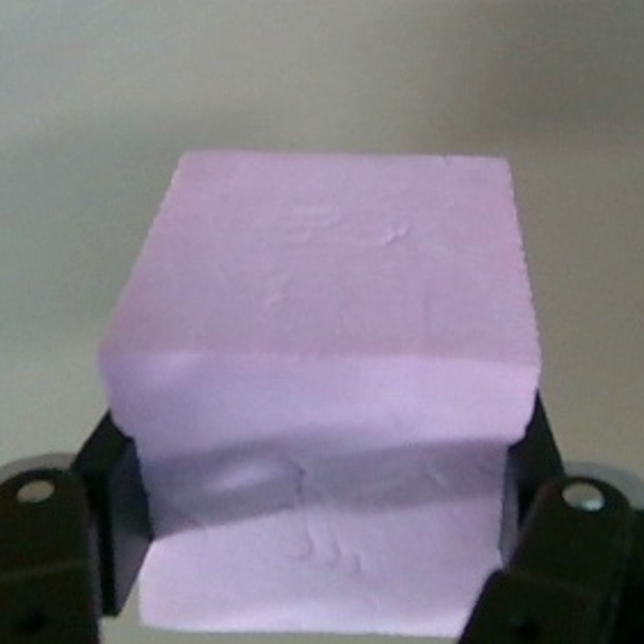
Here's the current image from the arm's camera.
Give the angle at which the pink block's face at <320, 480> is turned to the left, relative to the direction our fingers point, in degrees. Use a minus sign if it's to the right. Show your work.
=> Normal (right, down, forward): [-0.09, 0.59, -0.80]
Fingers: [0.07, -0.32, 0.94]
Result: 2
